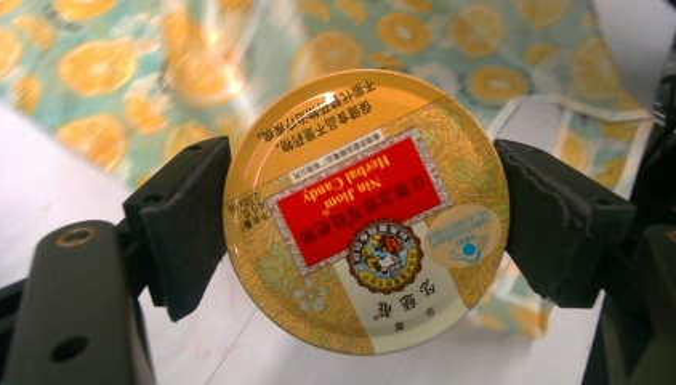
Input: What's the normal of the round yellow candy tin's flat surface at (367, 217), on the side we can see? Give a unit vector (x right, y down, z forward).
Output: [0.01, 0.02, -1.00]
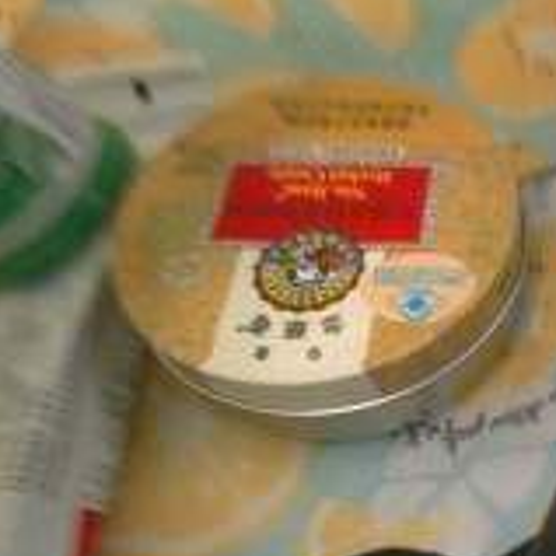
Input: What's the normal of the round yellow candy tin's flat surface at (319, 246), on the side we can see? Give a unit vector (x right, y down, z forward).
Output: [-0.23, -0.48, -0.85]
